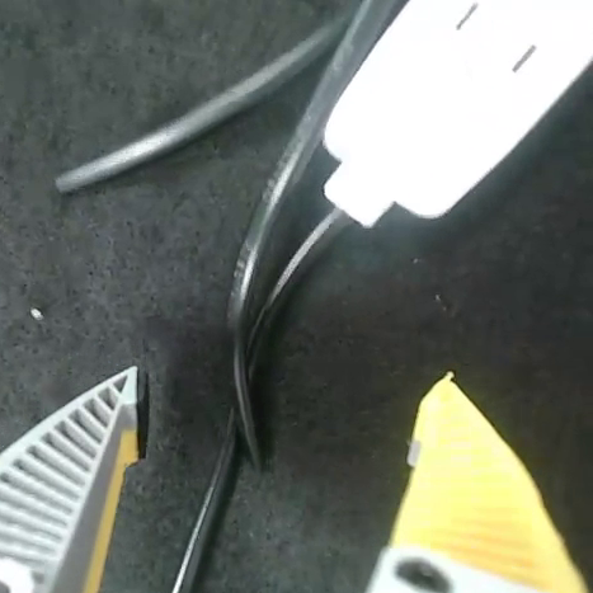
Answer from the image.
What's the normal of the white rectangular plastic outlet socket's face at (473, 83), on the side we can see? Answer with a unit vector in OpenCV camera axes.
[0.02, 0.23, -0.97]
